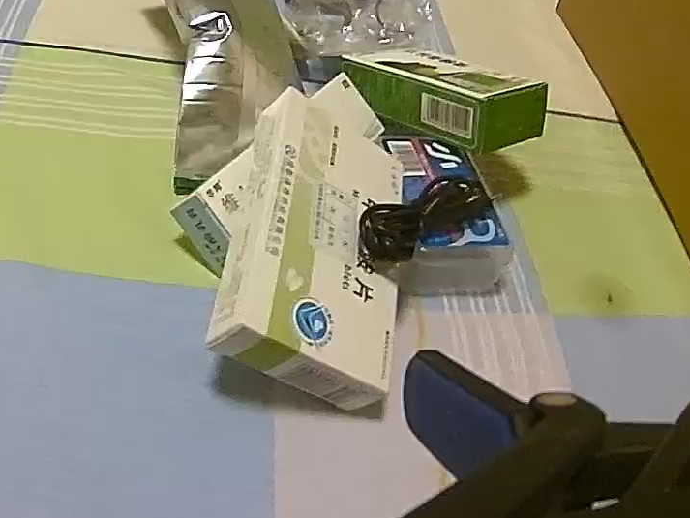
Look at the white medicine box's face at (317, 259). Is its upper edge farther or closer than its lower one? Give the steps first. Normal (right, down, forward): (0.64, -0.38, -0.67)
Result: Farther
